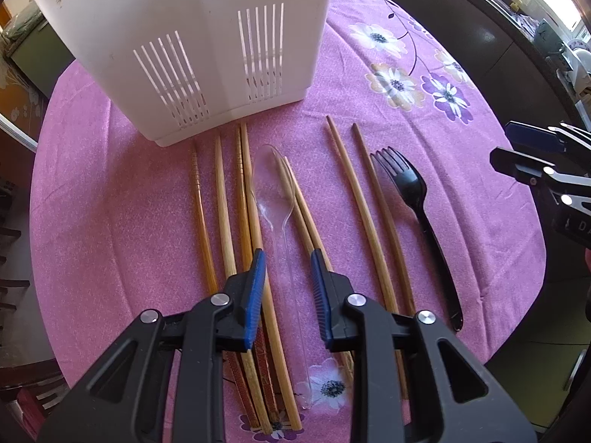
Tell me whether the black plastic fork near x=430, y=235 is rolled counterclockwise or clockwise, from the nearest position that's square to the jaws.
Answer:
counterclockwise
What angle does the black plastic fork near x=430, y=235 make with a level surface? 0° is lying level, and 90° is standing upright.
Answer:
5°
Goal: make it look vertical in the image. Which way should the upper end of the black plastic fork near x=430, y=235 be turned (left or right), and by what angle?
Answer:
turn it 21° right
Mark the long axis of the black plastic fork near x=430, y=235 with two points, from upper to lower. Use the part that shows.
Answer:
x=387, y=144 and x=458, y=331
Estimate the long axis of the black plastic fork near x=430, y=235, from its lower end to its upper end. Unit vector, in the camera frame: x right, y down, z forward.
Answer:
x=-0.42, y=-0.90, z=0.05
